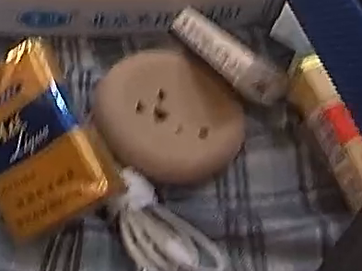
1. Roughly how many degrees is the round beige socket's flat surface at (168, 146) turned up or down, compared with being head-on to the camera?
29 deg up
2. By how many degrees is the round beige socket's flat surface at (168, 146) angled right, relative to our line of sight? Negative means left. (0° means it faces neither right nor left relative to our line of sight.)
26
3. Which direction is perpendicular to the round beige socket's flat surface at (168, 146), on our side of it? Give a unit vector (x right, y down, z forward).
[0.40, -0.47, -0.79]
